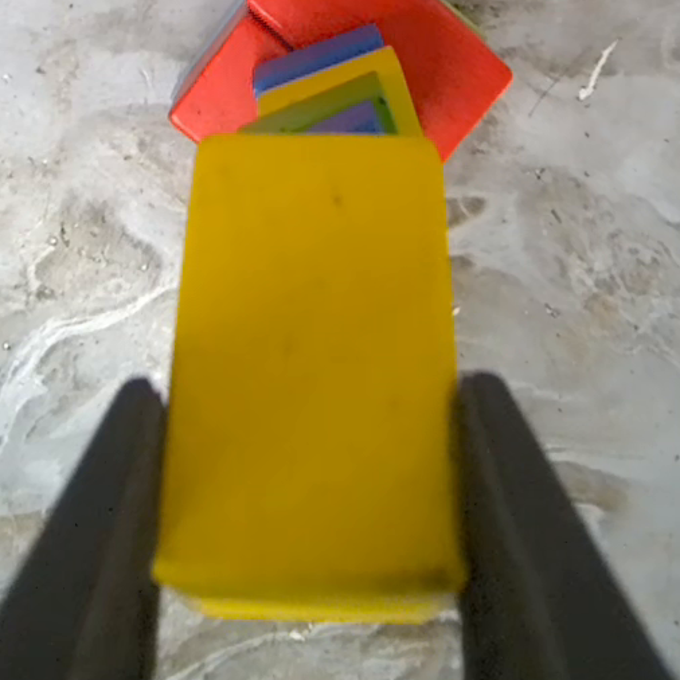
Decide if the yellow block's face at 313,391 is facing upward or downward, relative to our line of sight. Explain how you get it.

Normal (right, down, forward): x=0.02, y=-0.26, z=-0.96
Result: Up

